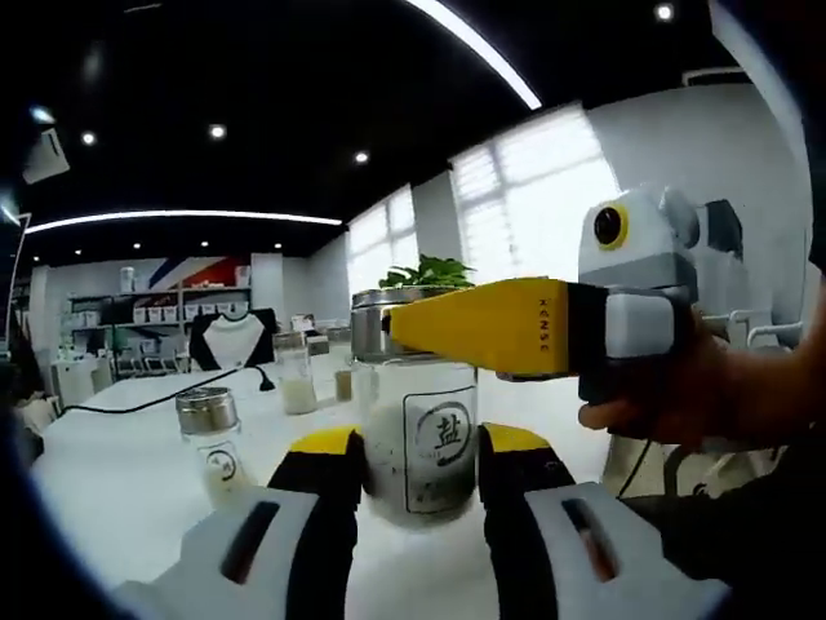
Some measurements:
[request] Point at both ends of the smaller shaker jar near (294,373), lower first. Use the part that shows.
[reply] (302,413) and (289,332)
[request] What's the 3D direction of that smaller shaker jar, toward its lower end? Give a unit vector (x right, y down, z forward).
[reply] [0.12, 0.99, -0.04]
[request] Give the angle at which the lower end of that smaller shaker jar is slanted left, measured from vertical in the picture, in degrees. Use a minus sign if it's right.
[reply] -9
